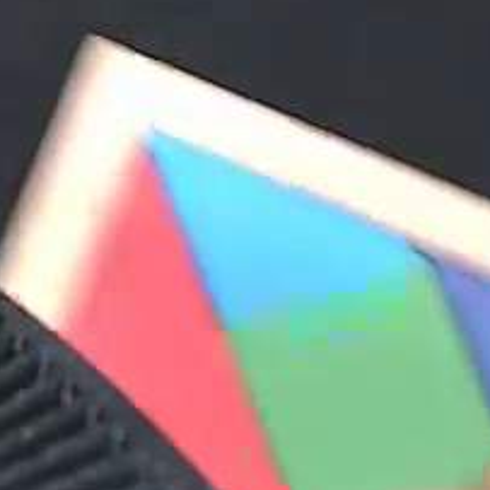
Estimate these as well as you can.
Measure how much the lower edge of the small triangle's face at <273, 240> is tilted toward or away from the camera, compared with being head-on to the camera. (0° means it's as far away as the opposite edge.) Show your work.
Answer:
Normal (right, down, forward): x=0.19, y=0.01, z=-0.98
Result: 0 degrees.
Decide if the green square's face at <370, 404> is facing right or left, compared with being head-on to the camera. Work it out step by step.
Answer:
Normal (right, down, forward): x=0.20, y=0.04, z=-0.98
Result: Right.
